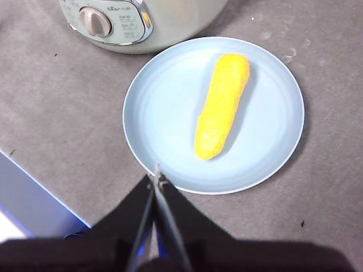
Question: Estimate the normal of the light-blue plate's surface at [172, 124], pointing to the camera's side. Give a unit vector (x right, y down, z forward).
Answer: [-0.11, -0.39, -0.91]

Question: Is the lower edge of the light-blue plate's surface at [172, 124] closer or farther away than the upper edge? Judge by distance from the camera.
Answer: closer

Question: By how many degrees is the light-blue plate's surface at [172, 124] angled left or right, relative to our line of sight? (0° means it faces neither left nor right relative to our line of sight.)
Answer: left by 9 degrees

